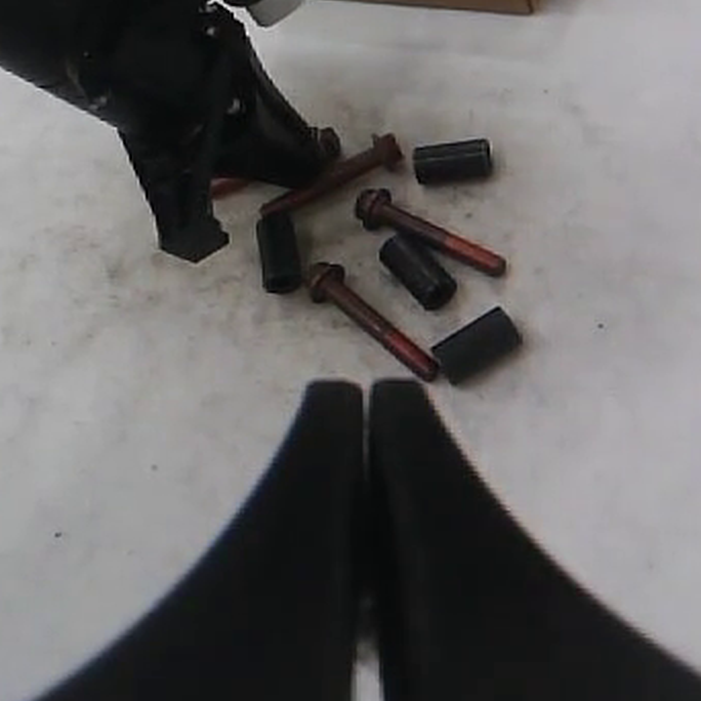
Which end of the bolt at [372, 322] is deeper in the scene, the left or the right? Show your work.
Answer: Ends: left [310, 270]; right [436, 376]
Axis, right to left (right, down, forward): [-0.68, -0.58, 0.45]
Result: The left end.
